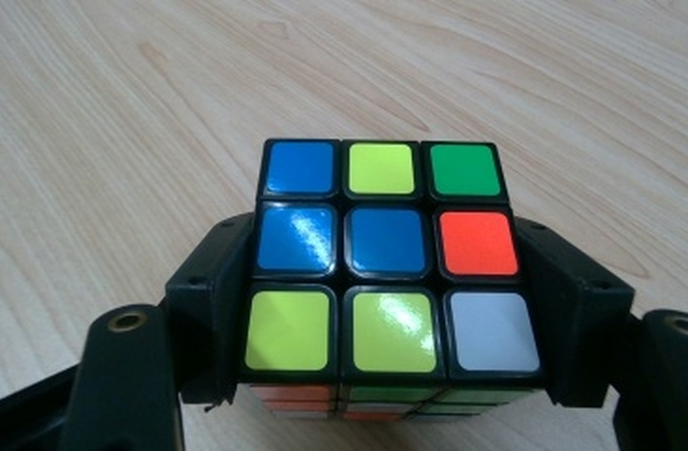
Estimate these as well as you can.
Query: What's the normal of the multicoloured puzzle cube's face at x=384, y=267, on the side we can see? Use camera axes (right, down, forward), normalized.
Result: (0.02, -0.51, -0.86)
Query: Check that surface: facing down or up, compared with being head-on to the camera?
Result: Up
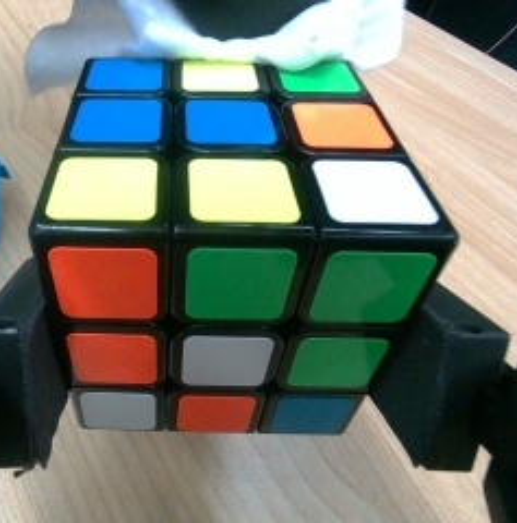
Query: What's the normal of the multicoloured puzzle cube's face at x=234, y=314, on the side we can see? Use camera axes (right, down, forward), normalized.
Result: (0.13, 0.66, -0.74)
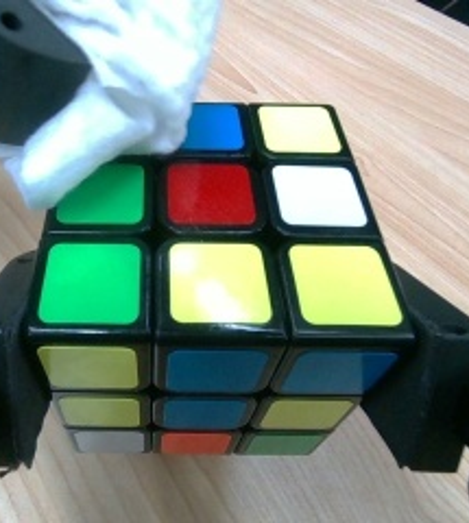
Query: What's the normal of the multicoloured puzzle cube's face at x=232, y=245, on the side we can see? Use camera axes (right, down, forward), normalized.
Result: (0.13, -0.60, -0.79)
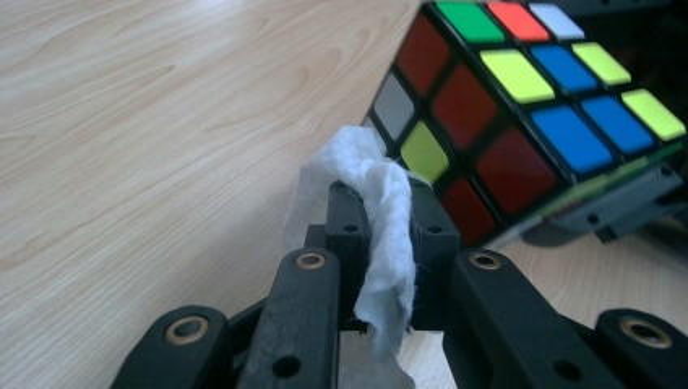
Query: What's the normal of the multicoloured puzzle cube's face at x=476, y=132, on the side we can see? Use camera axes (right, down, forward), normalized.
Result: (-0.87, 0.26, -0.41)
